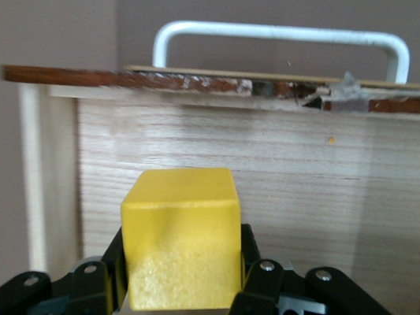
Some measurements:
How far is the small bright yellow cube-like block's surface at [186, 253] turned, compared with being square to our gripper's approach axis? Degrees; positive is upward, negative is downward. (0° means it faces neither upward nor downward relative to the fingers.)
0
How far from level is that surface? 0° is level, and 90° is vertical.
9 degrees
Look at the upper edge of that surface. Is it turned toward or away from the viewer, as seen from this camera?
Toward the viewer
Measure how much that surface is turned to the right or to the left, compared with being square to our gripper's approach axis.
To the left by 1 degree
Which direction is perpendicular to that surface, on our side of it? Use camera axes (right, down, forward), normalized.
[0.00, 0.22, -0.98]
